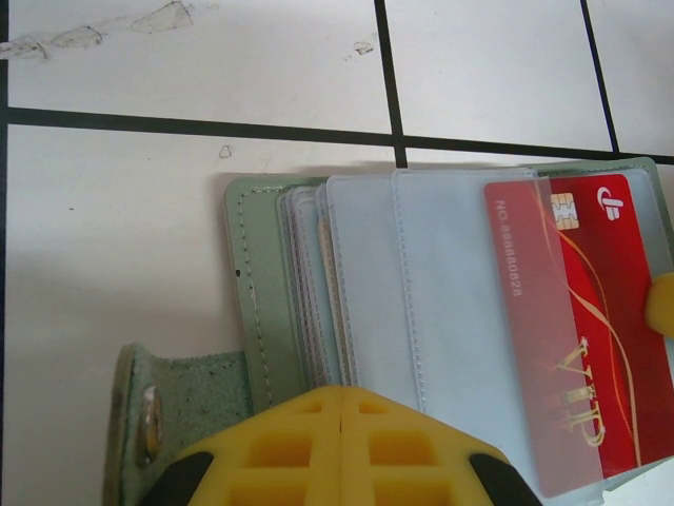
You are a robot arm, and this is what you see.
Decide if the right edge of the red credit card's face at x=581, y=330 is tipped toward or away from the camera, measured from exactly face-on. away
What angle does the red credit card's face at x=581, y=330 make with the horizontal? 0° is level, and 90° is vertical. 5°
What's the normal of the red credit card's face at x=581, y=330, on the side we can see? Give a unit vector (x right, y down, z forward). x=0.29, y=-0.15, z=-0.94
